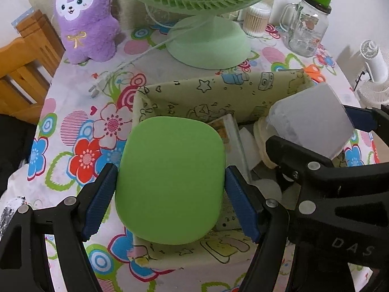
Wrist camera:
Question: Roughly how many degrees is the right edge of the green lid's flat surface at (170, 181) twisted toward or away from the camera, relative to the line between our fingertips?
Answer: 2° toward the camera.

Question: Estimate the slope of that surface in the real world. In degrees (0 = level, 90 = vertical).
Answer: 7°.

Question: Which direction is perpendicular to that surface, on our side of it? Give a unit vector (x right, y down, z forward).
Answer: [0.12, -0.26, -0.96]

